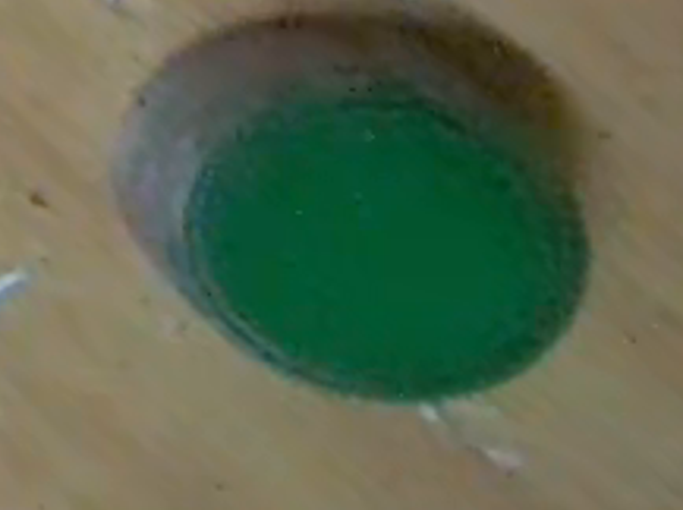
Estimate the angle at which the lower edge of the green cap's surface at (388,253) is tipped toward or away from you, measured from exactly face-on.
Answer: away from me by 26°
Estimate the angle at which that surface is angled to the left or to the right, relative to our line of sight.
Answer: to the right by 25°
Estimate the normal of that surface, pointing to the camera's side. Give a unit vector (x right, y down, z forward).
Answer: [0.38, 0.41, -0.83]
